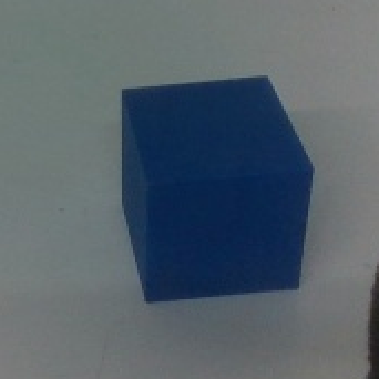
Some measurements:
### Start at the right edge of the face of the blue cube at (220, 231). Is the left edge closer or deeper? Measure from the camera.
Closer

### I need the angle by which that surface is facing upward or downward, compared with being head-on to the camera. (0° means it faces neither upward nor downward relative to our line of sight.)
Downward by 47°

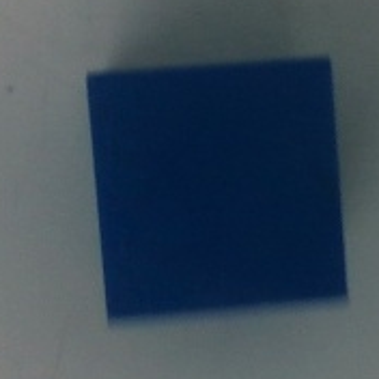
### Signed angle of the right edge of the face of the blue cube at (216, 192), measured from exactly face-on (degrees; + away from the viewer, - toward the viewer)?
3

